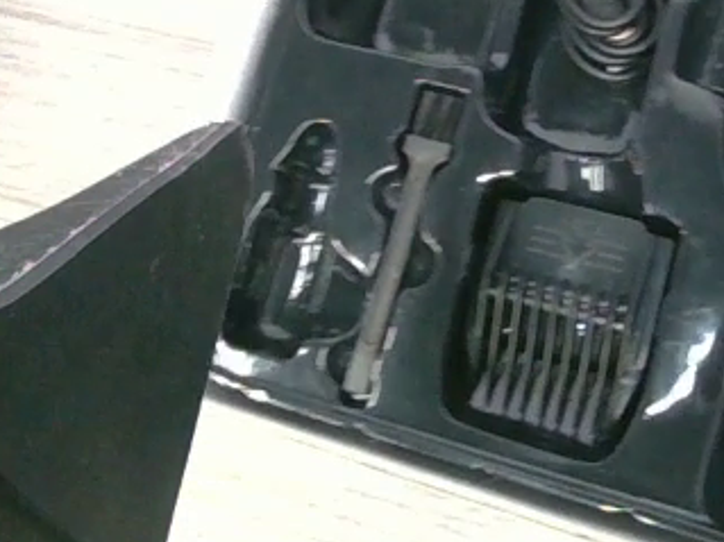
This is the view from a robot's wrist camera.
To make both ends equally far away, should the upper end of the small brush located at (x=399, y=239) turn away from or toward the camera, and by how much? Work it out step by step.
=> Ends: upper (x=443, y=87); lower (x=353, y=399)
Axis, lower to upper (right, down, forward): x=0.27, y=-0.96, z=0.02
Result: turn it toward the camera by 4 degrees
